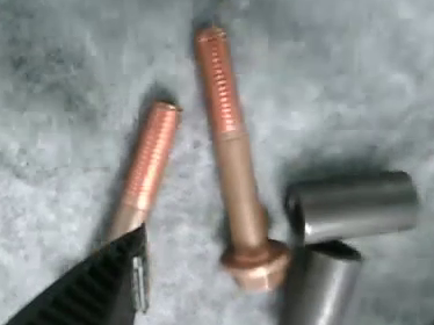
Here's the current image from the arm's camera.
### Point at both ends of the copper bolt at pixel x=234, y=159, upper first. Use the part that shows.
x=206, y=27 and x=263, y=290

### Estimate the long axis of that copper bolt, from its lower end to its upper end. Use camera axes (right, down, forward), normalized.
x=-0.21, y=-0.93, z=-0.29

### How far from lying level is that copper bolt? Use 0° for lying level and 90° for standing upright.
1 deg

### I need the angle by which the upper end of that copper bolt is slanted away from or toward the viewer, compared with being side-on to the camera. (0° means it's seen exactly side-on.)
toward the viewer by 18 deg

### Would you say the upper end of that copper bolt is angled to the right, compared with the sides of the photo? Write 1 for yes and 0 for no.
0

